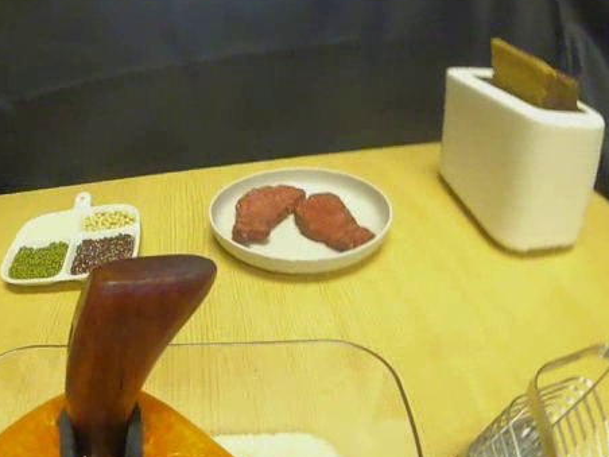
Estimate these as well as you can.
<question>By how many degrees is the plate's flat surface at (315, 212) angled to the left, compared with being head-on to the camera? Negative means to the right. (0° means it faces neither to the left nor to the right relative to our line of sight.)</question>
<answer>-5</answer>
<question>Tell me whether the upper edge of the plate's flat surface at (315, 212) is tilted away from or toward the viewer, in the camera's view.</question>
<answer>away from the viewer</answer>
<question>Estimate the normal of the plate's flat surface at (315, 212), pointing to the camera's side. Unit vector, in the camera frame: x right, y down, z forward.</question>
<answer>(0.04, -0.82, -0.56)</answer>
